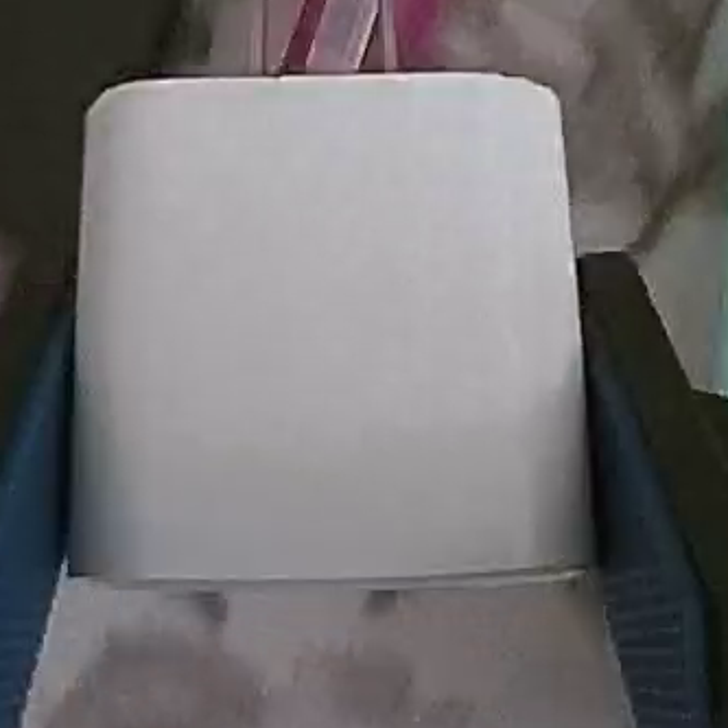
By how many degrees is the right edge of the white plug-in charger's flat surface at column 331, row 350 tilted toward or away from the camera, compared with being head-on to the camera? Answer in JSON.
{"direction": "away", "degrees": 2}

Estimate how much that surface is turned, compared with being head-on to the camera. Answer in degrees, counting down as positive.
-5

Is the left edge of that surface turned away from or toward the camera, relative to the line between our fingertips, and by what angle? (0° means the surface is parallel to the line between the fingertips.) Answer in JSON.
{"direction": "toward", "degrees": 1}

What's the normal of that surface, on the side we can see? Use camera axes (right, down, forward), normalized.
x=0.05, y=-0.08, z=-1.00

